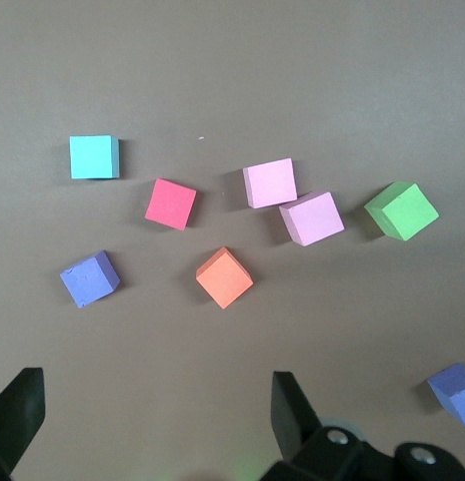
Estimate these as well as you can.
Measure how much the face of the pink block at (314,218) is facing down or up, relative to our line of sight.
Down by 6 degrees
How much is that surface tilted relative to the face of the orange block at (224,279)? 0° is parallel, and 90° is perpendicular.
1 degree
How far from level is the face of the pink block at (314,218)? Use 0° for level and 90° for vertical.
1 degree
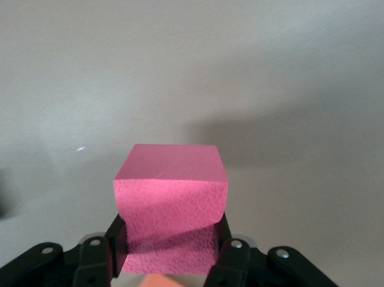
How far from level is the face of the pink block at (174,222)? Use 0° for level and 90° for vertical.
7 degrees
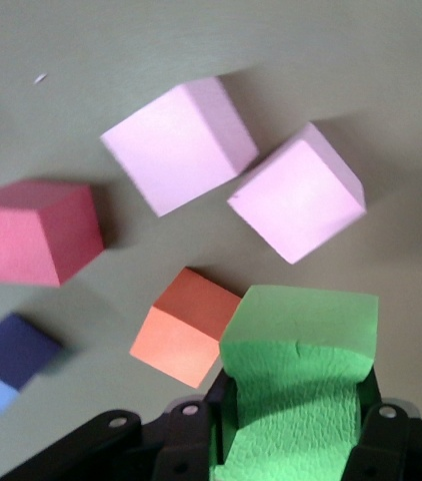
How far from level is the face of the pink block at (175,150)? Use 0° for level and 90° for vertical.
2 degrees
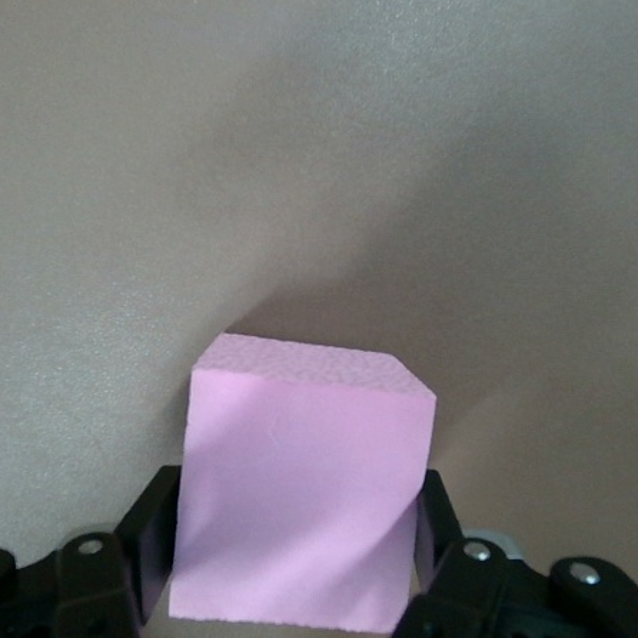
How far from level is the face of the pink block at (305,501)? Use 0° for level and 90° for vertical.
3 degrees
